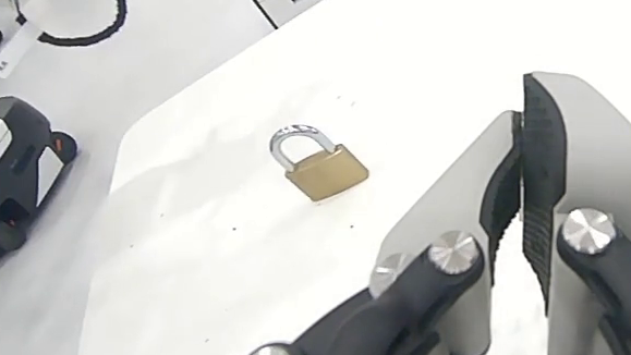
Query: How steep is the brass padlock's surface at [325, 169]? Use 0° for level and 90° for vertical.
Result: 84 deg
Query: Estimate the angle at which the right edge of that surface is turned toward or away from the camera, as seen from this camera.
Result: 8 deg toward the camera
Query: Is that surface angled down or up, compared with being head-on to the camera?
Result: down
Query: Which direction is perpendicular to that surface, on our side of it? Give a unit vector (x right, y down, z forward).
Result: [-0.12, 0.63, -0.76]
